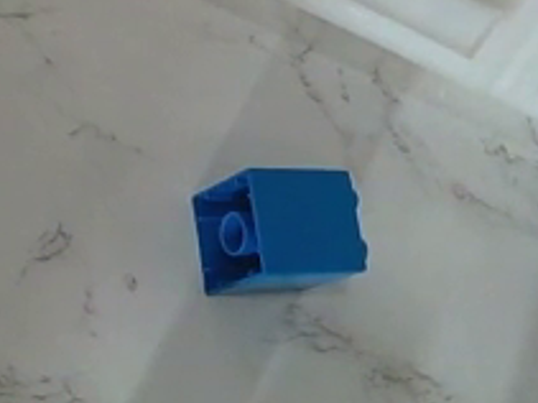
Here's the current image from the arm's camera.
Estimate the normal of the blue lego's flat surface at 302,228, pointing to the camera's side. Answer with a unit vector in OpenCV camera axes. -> (0.58, -0.25, -0.78)
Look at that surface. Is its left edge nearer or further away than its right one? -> Nearer
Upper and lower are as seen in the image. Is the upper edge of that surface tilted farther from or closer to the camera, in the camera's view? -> Farther from the camera
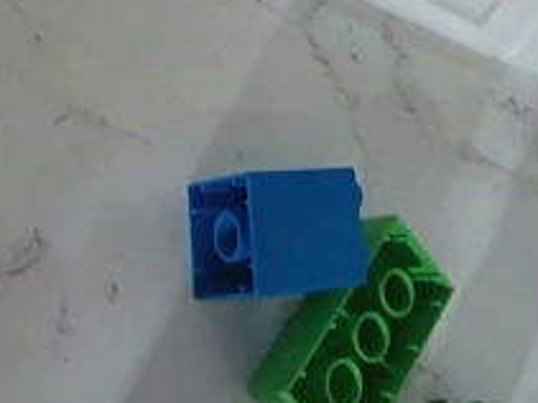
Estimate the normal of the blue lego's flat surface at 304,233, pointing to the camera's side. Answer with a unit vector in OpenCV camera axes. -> (0.58, -0.08, -0.81)
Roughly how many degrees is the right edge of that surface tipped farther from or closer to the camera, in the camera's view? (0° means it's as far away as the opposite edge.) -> 37° farther from the camera
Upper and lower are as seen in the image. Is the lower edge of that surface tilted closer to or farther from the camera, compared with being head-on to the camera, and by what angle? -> 4° closer to the camera
